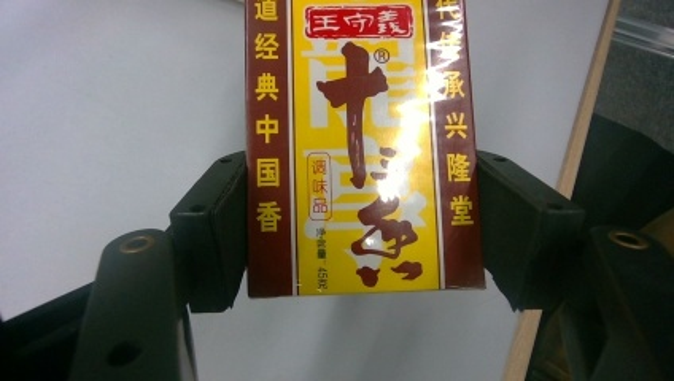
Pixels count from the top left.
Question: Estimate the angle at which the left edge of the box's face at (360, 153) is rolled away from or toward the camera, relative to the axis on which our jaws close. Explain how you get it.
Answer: Normal (right, down, forward): (0.05, -0.09, -1.00)
Line between the fingertips: (1.00, 0.00, 0.00)
Result: 3° toward

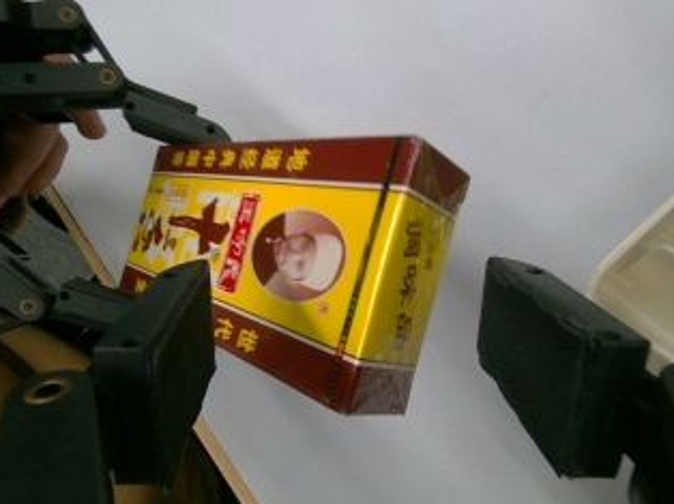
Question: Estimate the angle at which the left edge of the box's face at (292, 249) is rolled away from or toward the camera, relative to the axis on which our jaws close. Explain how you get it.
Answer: Normal (right, down, forward): (-0.63, -0.17, -0.76)
Line between the fingertips: (1.00, 0.01, 0.07)
Result: 43° away

